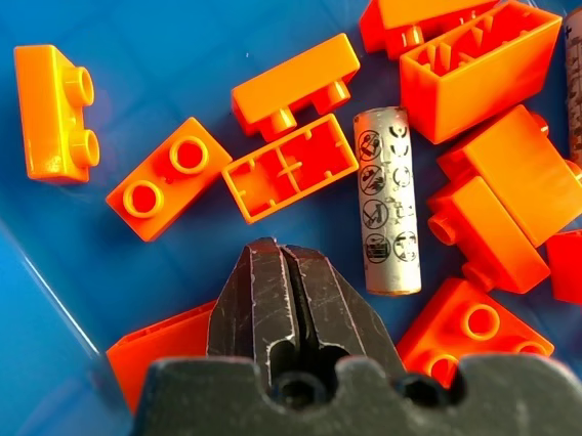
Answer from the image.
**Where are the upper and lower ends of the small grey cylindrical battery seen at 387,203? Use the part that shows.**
379,108 and 394,295

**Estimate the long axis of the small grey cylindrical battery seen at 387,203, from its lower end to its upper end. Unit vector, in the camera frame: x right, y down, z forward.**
x=-0.07, y=-0.99, z=0.07

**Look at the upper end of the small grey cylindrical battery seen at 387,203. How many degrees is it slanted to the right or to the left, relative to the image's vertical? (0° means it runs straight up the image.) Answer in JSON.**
{"direction": "left", "degrees": 4}

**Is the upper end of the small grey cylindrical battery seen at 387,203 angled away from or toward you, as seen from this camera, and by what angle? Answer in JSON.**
{"direction": "away", "degrees": 5}

